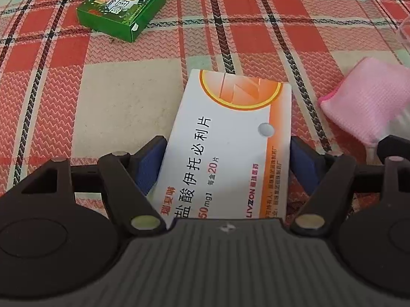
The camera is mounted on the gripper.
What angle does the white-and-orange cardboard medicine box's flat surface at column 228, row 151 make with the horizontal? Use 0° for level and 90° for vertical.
1 degree.
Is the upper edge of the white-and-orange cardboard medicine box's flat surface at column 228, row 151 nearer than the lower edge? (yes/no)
No.
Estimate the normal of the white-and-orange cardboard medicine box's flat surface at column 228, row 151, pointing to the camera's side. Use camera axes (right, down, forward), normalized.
(0.00, -0.39, -0.92)
